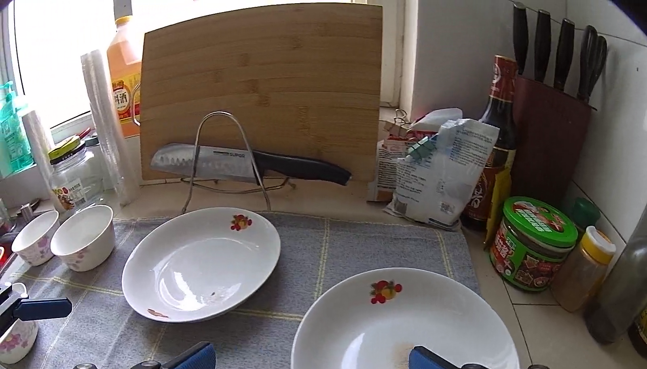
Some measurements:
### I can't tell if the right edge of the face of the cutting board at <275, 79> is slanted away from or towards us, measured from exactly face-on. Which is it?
Towards us.

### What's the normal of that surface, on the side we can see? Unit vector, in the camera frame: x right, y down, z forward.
(-0.09, 0.15, -0.98)

